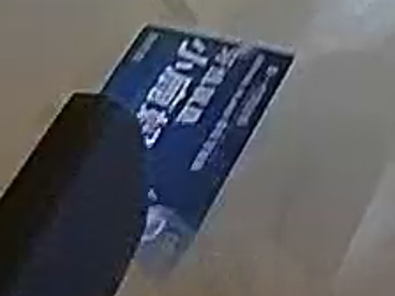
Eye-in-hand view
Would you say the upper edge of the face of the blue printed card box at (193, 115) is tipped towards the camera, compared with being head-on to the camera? No
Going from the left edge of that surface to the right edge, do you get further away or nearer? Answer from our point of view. Nearer
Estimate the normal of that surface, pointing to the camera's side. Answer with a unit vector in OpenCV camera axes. (-0.31, -0.59, -0.74)
